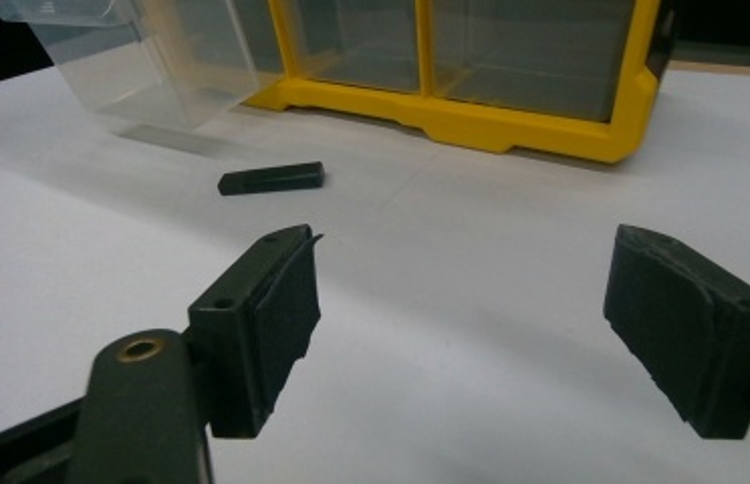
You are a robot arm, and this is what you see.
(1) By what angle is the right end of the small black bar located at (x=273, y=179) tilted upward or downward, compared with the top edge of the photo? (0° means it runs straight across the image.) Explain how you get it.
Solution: Ends: right (x=324, y=175); left (x=218, y=184)
Result: Up by 5 degrees
